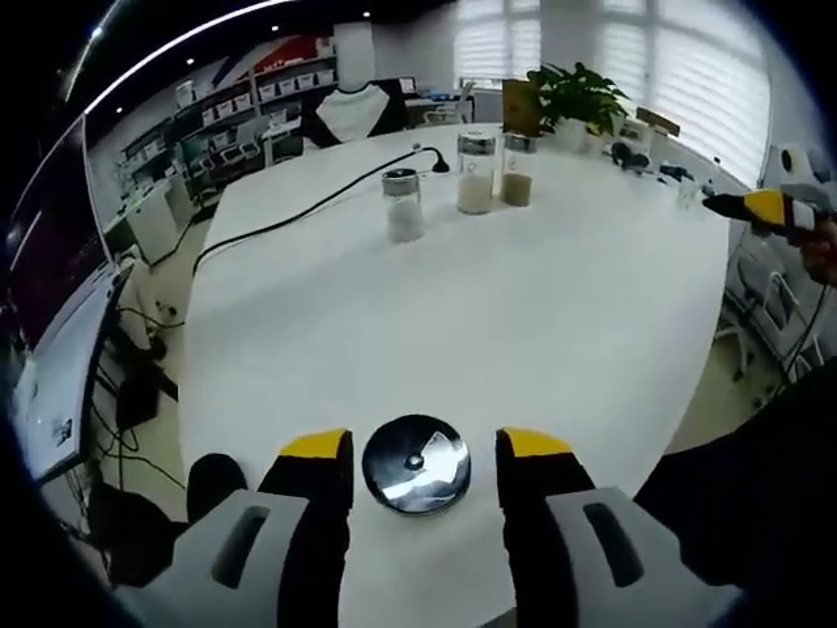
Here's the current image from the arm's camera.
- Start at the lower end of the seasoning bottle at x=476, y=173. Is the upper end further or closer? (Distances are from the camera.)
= Closer.
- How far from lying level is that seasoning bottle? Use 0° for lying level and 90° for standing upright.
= 89°.
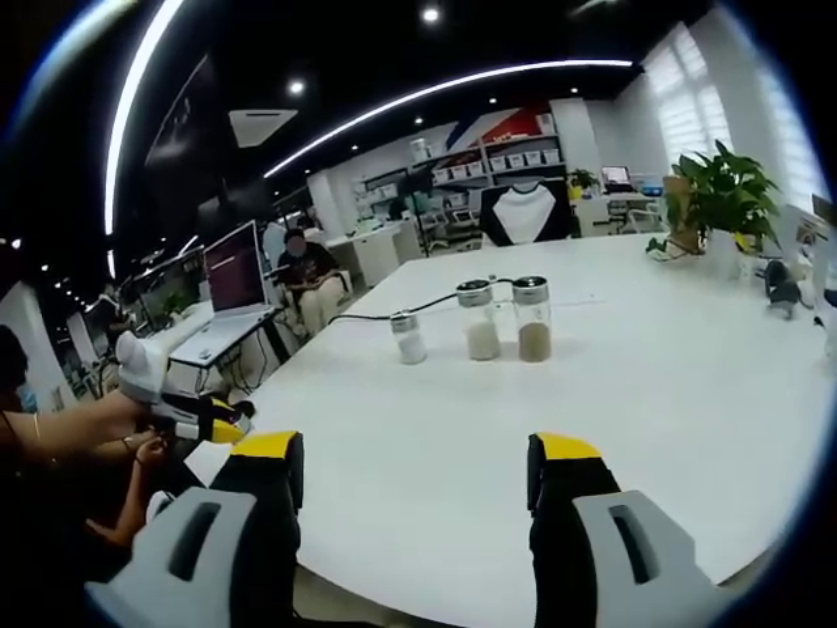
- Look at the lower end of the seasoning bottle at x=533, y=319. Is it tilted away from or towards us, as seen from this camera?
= Away.
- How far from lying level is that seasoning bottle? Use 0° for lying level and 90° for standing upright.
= 88°.
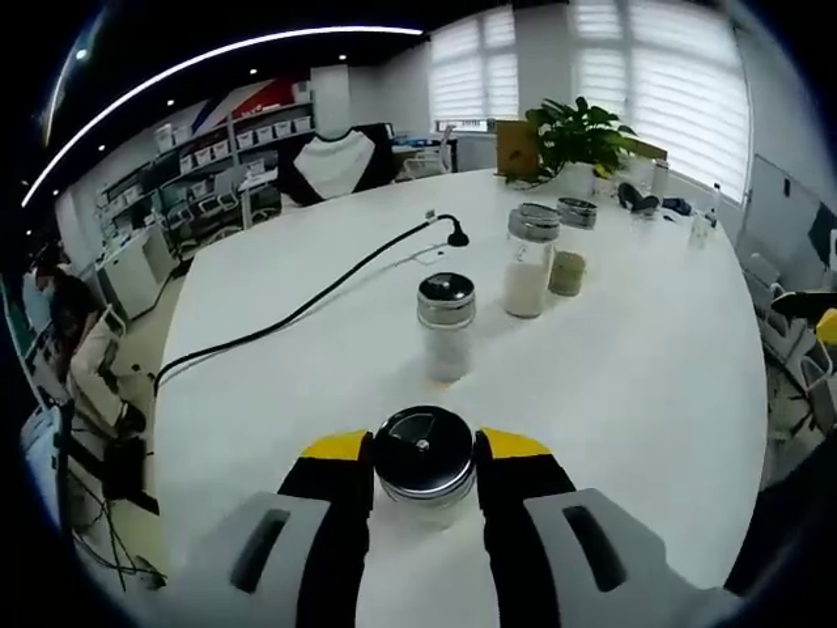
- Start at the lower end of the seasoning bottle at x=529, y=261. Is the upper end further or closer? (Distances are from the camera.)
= Closer.
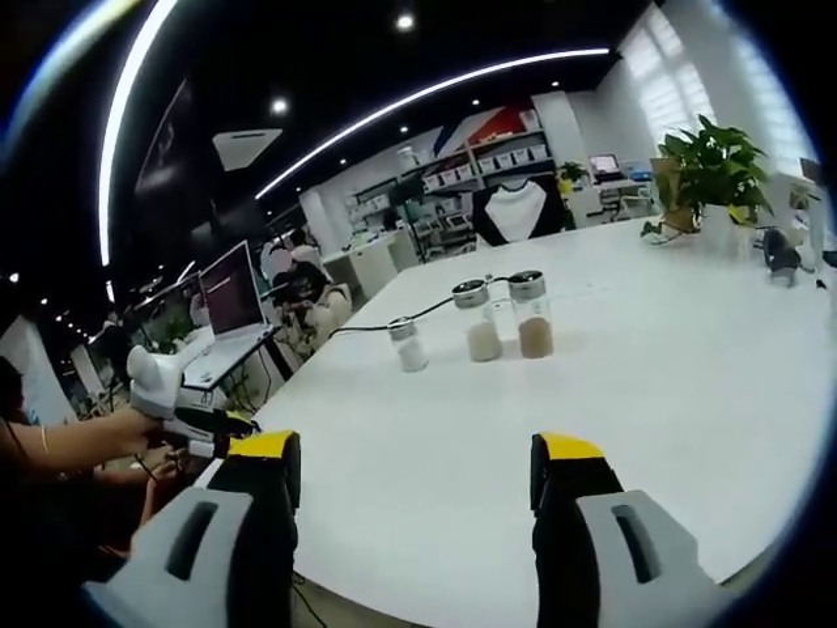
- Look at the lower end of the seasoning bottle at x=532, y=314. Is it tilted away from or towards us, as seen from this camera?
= Away.
